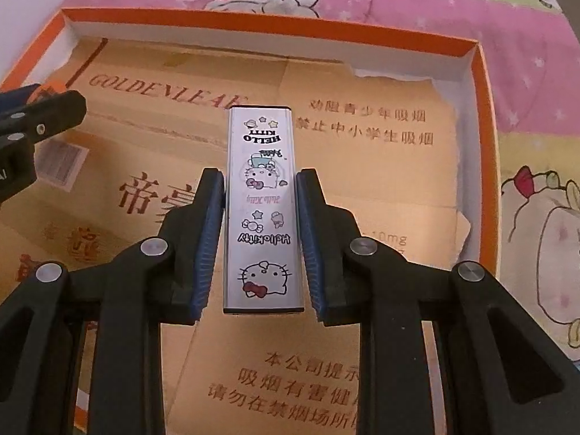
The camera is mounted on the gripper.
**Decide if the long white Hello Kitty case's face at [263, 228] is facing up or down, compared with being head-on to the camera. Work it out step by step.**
Normal (right, down, forward): (0.04, -0.30, -0.95)
Result: Up

